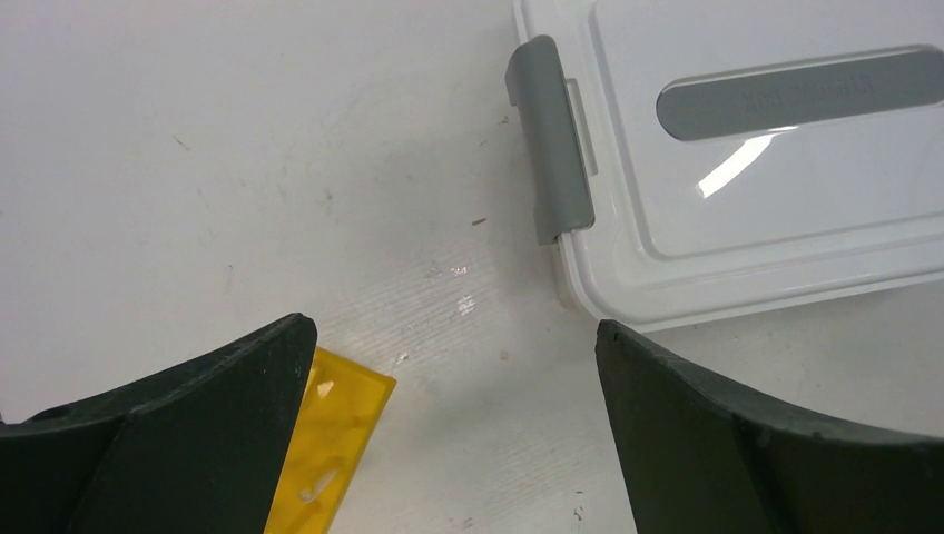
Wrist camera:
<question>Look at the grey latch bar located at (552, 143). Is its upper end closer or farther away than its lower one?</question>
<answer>Farther away.</answer>
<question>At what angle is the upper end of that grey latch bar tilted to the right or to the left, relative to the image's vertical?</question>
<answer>12° left.</answer>
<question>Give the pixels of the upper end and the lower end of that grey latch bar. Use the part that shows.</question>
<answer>(529, 38) and (572, 239)</answer>
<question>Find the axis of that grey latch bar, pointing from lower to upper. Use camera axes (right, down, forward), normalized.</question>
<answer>(-0.17, -0.97, 0.17)</answer>
